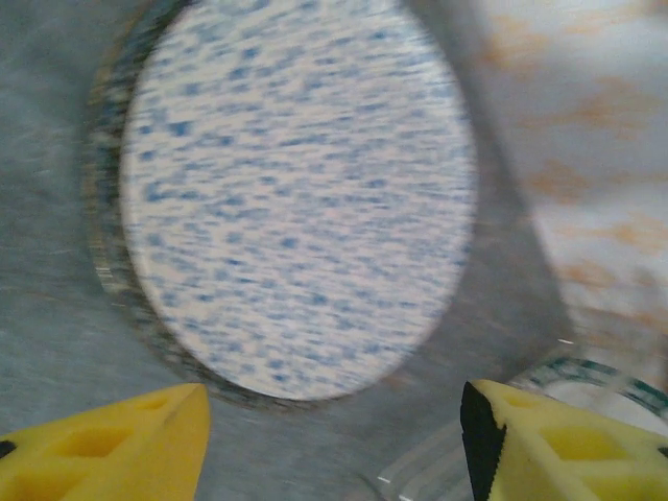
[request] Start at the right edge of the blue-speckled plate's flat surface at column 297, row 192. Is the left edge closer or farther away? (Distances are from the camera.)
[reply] Closer.
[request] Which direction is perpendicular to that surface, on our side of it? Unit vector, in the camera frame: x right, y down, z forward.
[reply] (0.62, 0.11, -0.77)
